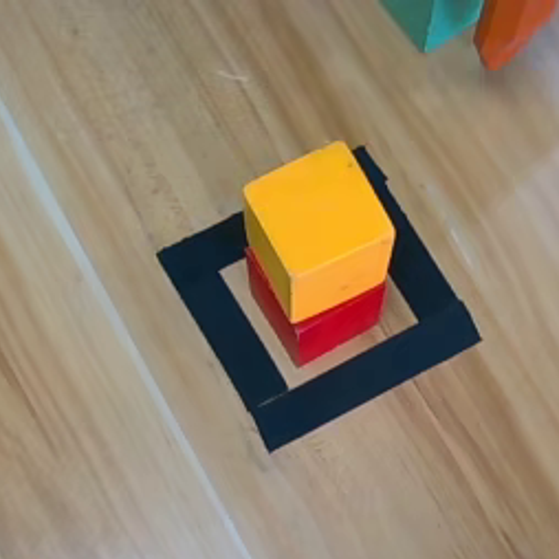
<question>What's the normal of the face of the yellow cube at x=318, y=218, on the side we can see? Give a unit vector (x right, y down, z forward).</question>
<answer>[-0.05, -0.38, -0.92]</answer>
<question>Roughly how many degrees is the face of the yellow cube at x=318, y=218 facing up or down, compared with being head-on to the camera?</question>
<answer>Up by 26°</answer>
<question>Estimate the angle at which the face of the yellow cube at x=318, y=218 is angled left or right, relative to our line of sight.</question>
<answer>0°</answer>
